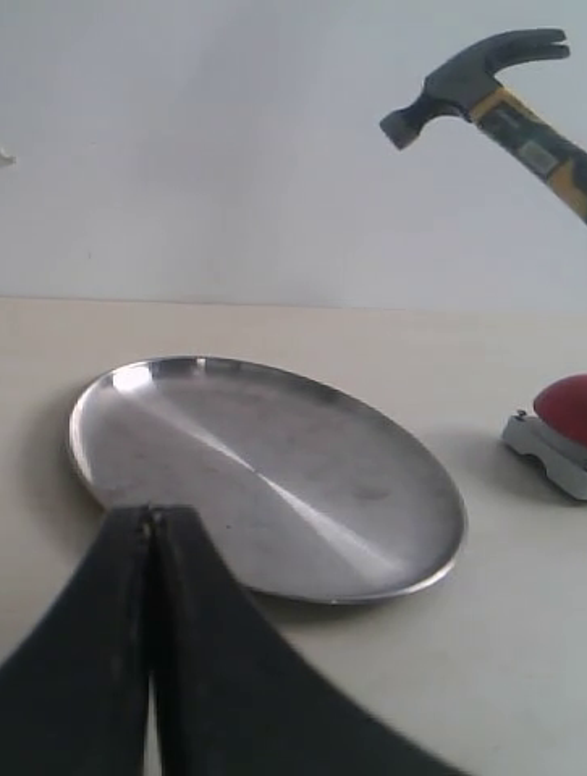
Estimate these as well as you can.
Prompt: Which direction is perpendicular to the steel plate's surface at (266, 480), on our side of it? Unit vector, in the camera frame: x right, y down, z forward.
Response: (0.24, -0.86, -0.45)

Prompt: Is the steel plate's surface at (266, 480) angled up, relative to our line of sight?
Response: Yes

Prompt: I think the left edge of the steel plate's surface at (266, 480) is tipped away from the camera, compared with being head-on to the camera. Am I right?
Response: No

